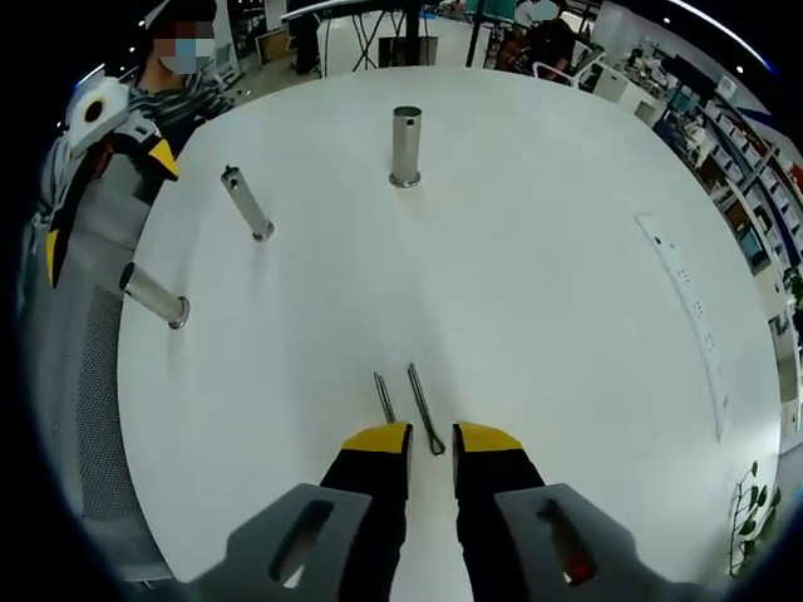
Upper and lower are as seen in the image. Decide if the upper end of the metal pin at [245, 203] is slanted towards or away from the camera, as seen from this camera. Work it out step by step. Ends: upper [226, 167]; lower [267, 238]
Axis, lower to upper (right, down, forward): [0.00, -0.41, -0.91]
Result: towards
